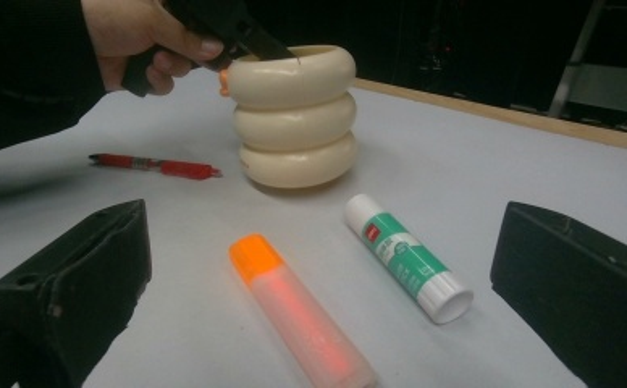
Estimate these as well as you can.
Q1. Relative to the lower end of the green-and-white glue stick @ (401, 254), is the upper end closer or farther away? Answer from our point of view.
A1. farther away

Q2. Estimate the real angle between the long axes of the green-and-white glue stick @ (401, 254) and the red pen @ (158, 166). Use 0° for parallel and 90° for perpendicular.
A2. 51 degrees

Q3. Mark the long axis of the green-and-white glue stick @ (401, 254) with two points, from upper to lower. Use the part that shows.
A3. (349, 200) and (460, 315)

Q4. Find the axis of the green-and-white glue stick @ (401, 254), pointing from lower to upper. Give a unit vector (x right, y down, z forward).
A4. (-0.43, -0.51, 0.74)

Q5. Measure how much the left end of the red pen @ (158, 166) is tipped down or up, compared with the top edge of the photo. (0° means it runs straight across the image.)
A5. 7 degrees up

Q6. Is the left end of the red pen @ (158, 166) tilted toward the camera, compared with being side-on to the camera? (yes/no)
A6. no

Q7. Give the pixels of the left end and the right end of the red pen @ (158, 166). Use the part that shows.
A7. (89, 157) and (220, 174)

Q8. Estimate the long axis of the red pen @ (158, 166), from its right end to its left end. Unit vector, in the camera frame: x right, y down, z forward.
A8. (-0.97, -0.13, 0.20)

